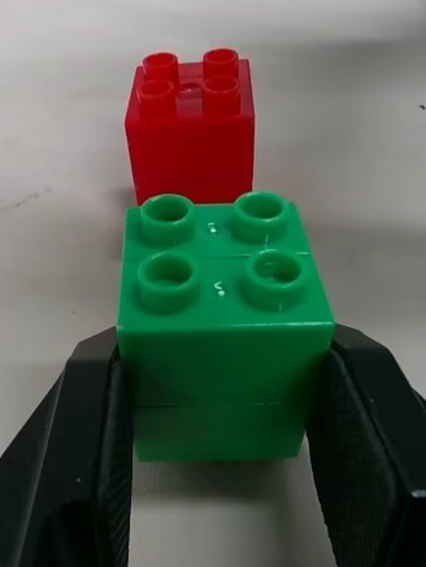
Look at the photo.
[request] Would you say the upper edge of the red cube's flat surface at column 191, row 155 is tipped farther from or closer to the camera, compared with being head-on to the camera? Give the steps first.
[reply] Normal (right, down, forward): (0.03, 0.73, -0.69)
Result: Closer
